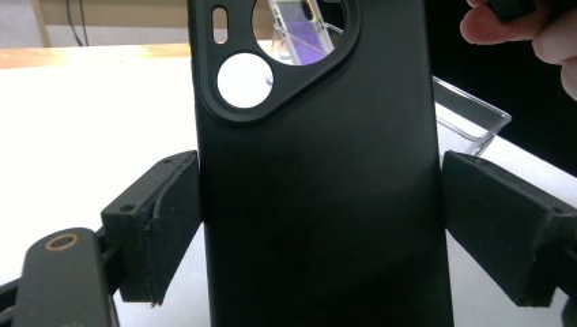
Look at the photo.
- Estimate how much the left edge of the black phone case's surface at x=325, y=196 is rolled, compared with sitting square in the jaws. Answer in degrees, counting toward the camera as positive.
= -2
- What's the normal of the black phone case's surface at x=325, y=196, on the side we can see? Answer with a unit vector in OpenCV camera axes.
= x=-0.03, y=-0.10, z=-0.99
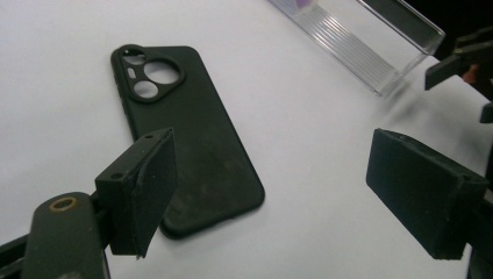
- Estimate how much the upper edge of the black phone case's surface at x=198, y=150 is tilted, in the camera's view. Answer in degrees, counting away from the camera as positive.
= 28
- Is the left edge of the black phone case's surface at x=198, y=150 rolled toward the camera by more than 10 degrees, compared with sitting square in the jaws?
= Yes
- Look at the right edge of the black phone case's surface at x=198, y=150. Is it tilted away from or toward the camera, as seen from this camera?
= Away from the camera
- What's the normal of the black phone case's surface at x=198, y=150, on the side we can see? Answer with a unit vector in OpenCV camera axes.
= x=0.32, y=-0.50, z=-0.80
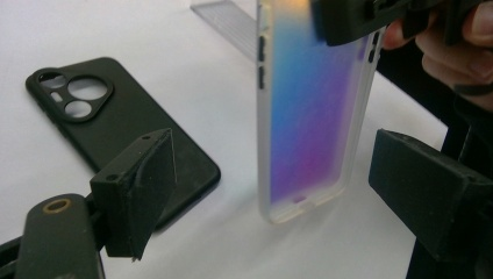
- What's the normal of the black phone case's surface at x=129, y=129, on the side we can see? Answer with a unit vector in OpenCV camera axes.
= x=0.36, y=-0.57, z=-0.74
